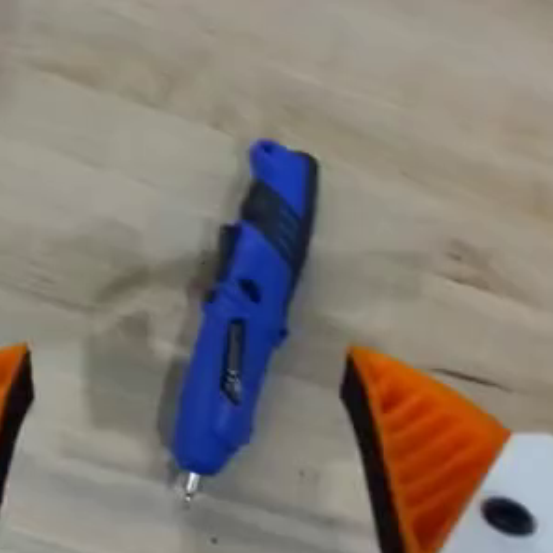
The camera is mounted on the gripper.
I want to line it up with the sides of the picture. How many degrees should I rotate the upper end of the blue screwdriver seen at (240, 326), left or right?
Turn it left by 18 degrees.
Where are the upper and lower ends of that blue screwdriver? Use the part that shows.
(297, 147) and (184, 502)
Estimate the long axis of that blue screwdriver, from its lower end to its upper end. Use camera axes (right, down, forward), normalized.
[0.30, -0.95, 0.12]
